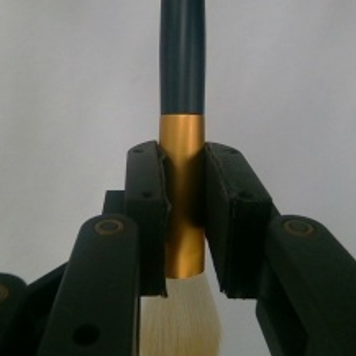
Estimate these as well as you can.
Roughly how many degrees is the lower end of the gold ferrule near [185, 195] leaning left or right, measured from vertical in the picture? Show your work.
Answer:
Ends: lower [188, 278]; upper [182, 114]
Result: Right by 2 degrees
